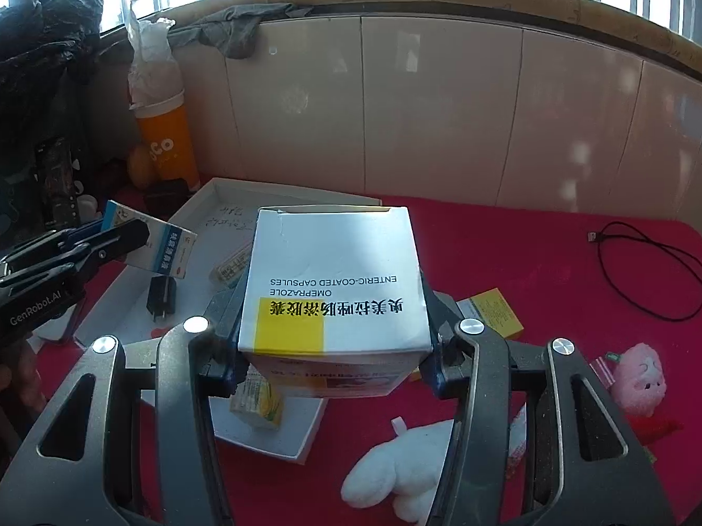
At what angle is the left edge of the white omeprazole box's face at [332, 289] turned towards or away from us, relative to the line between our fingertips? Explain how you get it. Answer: Normal (right, down, forward): x=0.01, y=-0.57, z=-0.82
Line between the fingertips: x=1.00, y=0.00, z=0.06
Result: 2° away
